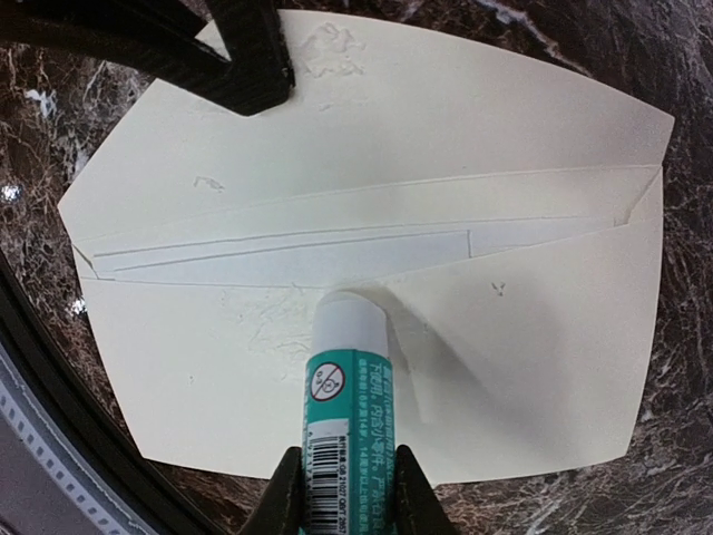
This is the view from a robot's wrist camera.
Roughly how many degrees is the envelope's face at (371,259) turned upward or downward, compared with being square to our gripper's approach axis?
11 deg up.
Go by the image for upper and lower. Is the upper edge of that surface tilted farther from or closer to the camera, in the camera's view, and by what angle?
13 deg closer.
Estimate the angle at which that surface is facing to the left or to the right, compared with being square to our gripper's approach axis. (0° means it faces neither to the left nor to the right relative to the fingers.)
10 deg left.
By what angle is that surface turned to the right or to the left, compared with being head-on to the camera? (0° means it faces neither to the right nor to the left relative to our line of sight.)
7 deg left.
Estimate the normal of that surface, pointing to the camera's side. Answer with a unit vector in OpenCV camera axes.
x=-0.15, y=0.24, z=-0.96
